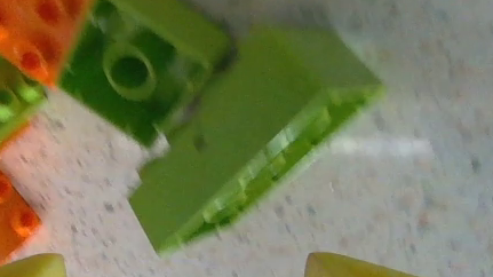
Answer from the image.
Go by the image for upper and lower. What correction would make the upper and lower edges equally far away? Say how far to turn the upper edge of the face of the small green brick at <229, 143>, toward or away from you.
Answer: turn it away from me by 7°
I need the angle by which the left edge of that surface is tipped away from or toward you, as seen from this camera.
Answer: away by 38°
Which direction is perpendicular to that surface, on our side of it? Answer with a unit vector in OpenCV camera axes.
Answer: [-0.58, 0.09, -0.81]
